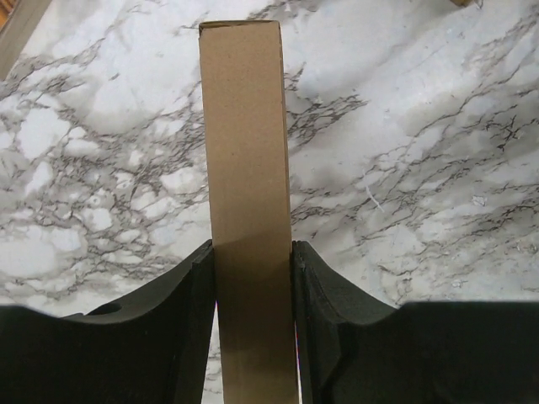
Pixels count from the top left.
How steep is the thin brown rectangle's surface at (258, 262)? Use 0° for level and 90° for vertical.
10°
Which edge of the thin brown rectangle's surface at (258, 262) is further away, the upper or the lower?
lower
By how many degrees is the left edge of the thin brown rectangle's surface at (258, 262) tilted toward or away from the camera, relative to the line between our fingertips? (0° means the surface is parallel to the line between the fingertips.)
0°
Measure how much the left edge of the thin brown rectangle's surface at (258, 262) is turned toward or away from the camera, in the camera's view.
away by 2°
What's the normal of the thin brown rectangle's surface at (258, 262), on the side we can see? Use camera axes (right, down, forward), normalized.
x=0.00, y=0.10, z=-0.99
